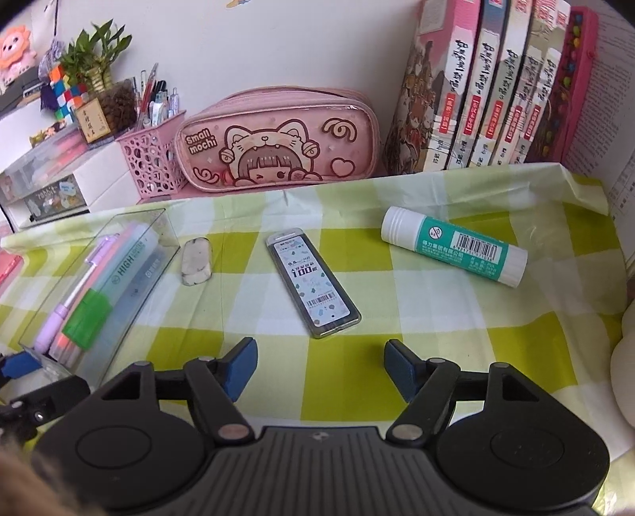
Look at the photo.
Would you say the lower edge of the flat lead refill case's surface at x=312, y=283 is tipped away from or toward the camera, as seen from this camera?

toward

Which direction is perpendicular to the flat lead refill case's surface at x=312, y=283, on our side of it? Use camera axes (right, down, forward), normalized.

(-0.10, -0.74, -0.66)

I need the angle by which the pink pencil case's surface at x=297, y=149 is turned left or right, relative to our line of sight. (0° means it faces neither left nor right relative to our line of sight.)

5° left

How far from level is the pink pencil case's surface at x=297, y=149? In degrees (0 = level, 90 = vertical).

85°

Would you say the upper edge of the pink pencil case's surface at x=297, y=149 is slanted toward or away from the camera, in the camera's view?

toward

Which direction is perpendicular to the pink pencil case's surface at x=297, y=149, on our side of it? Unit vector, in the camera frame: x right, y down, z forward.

(-0.02, 0.59, -0.81)

